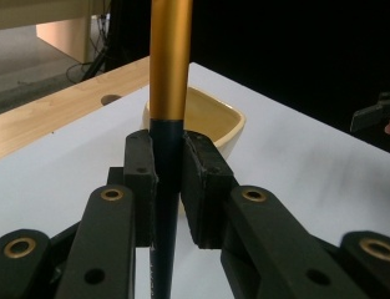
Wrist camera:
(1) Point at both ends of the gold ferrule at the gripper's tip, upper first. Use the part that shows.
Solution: (174, 0) and (165, 119)
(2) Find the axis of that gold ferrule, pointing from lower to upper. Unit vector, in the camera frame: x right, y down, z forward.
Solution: [0.11, -0.94, -0.34]
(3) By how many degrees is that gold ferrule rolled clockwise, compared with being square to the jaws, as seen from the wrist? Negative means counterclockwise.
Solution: 2
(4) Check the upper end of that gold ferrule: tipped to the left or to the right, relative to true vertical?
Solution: to the left
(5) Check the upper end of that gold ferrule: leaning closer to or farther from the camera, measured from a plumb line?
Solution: farther from the camera
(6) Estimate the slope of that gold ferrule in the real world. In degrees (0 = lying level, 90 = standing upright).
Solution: 67 degrees
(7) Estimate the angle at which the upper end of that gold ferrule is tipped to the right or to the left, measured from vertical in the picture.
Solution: 4 degrees to the right
